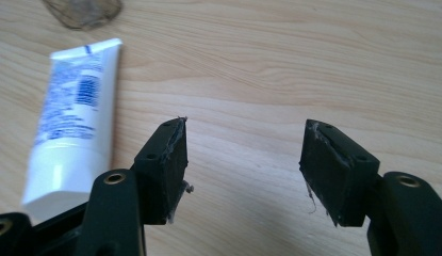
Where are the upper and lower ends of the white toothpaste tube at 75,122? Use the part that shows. 93,29 and 56,220
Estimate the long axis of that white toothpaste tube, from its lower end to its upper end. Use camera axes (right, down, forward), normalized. [-0.27, -0.72, 0.64]
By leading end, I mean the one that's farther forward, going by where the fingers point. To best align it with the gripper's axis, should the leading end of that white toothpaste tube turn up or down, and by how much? Turn it down by 31 degrees.
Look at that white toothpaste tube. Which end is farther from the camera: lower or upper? Upper.
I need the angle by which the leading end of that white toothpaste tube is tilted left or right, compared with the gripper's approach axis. Left by 19 degrees.
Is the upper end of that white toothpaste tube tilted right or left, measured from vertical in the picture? Right.
